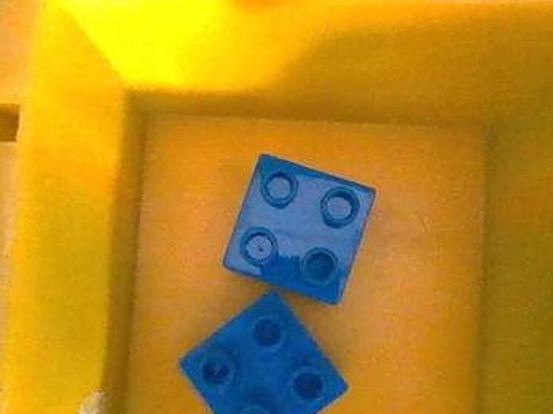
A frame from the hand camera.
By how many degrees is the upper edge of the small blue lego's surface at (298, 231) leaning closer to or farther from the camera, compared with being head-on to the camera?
4° farther from the camera
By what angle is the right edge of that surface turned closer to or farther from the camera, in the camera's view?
3° farther from the camera
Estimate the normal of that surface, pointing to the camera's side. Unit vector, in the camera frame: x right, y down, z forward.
x=0.01, y=-0.12, z=-0.99
